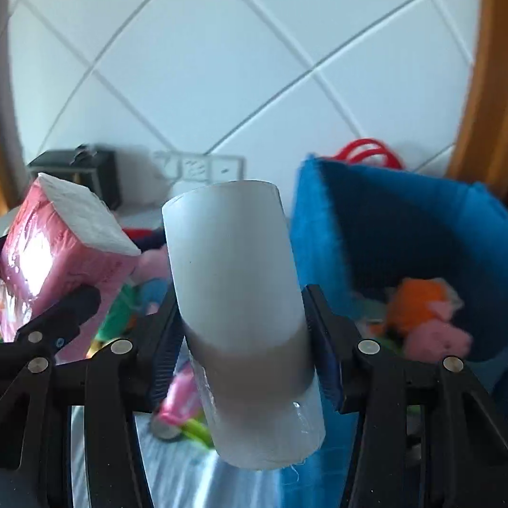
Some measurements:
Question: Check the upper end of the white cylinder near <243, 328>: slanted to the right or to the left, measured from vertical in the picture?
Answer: to the left

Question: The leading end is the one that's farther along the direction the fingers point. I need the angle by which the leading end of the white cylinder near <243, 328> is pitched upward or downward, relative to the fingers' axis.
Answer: 65° upward

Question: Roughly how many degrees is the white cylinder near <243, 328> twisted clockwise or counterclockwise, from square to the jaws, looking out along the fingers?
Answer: 14° counterclockwise

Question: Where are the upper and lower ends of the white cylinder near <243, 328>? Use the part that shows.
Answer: <212, 185> and <279, 467>

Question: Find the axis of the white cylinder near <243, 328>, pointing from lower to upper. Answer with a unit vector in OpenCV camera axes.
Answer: (-0.22, -0.98, 0.02)

